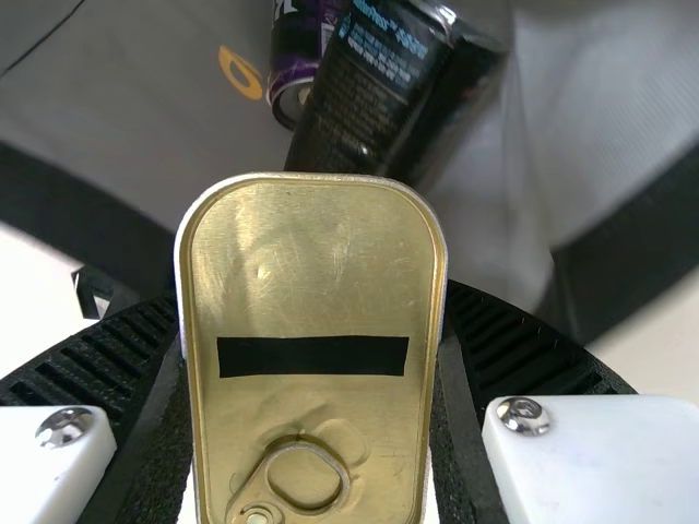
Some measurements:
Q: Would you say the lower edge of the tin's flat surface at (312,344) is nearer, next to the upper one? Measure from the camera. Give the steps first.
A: Normal (right, down, forward): x=0.08, y=0.14, z=-0.99
Result: no
